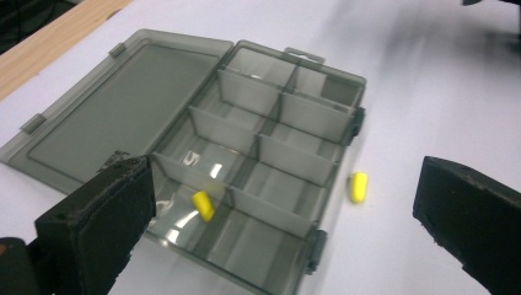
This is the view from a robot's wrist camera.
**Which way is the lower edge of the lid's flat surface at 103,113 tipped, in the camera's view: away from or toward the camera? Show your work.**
Normal (right, down, forward): x=0.04, y=-0.52, z=-0.85
Result: Toward the camera.

